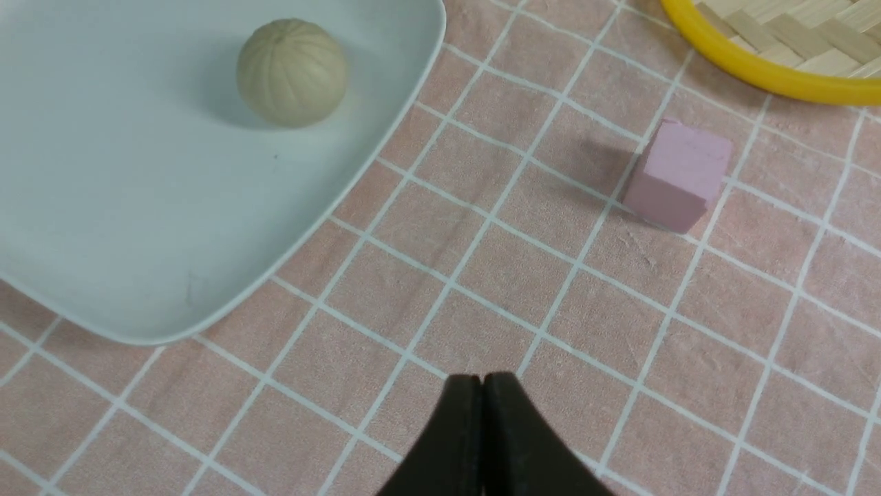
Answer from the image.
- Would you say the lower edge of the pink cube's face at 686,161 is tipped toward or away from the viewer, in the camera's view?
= Toward.
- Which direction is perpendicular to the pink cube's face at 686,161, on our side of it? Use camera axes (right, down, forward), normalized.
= (-0.01, -0.38, -0.92)
